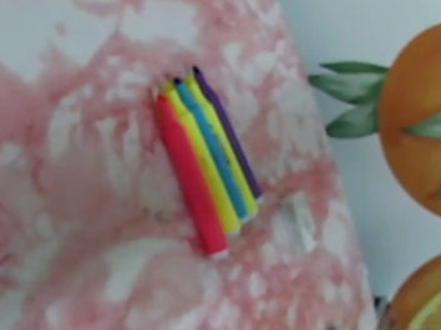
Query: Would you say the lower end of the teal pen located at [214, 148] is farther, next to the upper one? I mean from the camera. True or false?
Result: True.
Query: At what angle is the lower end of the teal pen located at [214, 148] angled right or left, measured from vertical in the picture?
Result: Right by 25°.
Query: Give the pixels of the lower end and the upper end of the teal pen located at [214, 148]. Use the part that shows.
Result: [247, 219] and [179, 77]
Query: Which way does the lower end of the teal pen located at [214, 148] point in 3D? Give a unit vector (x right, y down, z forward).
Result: x=0.42, y=0.89, z=0.20
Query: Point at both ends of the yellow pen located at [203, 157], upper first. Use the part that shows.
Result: [168, 82] and [236, 233]
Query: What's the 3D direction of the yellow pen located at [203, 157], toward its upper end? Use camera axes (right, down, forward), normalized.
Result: x=-0.40, y=-0.90, z=-0.15
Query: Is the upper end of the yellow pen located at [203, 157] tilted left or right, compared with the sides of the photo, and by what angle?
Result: Left by 24°.
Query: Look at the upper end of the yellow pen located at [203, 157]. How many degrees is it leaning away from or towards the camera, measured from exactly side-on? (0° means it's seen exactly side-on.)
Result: Towards by 8°.
